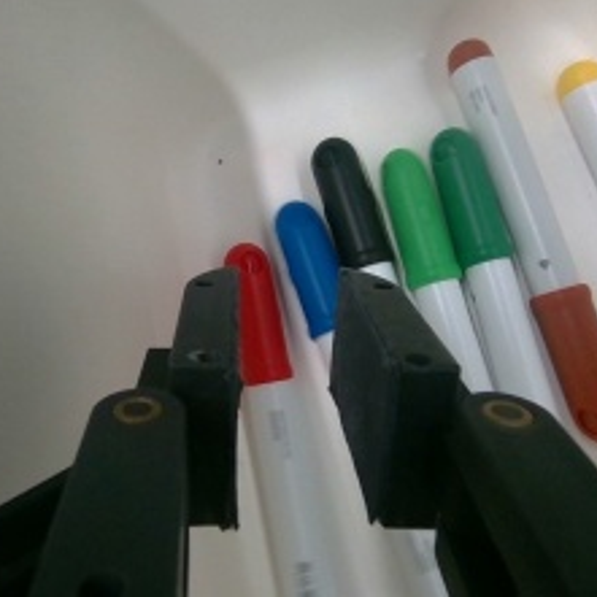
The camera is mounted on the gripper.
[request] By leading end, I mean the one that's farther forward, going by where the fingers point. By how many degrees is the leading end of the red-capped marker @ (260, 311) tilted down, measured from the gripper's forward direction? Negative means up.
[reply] -54
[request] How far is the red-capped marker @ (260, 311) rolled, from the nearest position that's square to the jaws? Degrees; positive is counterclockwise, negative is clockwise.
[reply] 7
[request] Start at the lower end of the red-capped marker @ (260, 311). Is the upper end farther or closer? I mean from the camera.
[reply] Farther.
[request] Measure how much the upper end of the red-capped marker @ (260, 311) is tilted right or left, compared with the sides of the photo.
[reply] 7 degrees left.
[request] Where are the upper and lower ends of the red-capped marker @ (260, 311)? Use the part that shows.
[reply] (252, 242) and (269, 382)
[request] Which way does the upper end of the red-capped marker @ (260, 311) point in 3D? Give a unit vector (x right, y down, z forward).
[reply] (-0.13, -0.96, 0.26)
